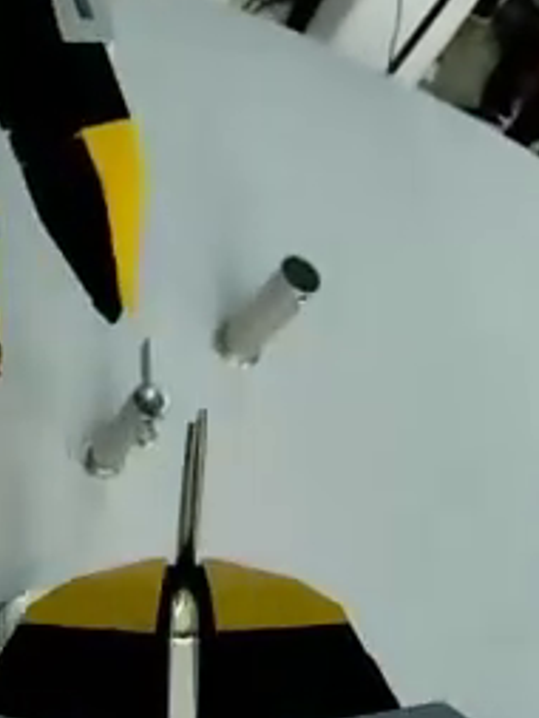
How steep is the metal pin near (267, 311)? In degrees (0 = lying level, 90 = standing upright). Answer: 89 deg.
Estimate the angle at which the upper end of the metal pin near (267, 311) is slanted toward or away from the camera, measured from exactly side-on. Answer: Toward by 45 deg.
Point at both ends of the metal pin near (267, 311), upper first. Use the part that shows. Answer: (311, 265) and (223, 357)
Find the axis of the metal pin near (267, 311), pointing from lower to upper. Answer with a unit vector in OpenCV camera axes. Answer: x=0.50, y=-0.45, z=-0.74
